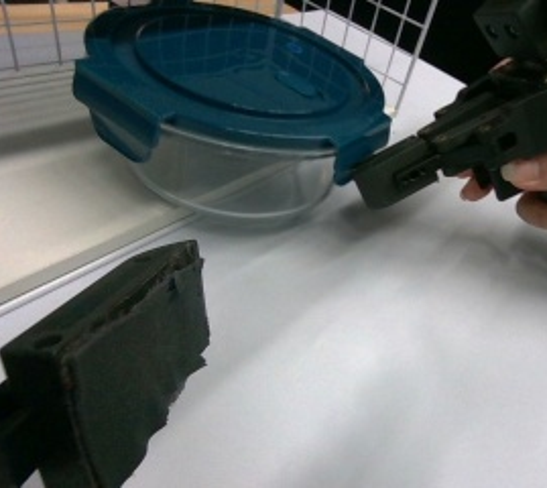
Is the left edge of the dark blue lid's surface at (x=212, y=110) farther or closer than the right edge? closer
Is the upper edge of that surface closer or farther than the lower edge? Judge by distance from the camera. farther
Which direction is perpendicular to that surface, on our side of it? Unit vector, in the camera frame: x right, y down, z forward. (0.14, -0.71, -0.69)
